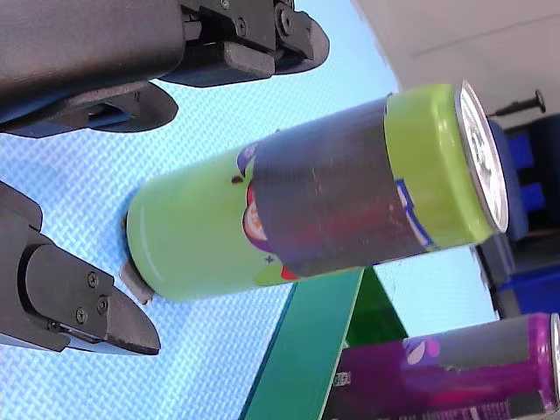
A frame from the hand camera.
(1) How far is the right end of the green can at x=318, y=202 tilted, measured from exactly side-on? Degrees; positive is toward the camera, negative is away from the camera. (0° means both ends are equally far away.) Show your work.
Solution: Ends: right x=497, y=154; left x=131, y=255
Axis, left to right (right, down, forward): x=0.85, y=-0.24, z=-0.48
Result: 28
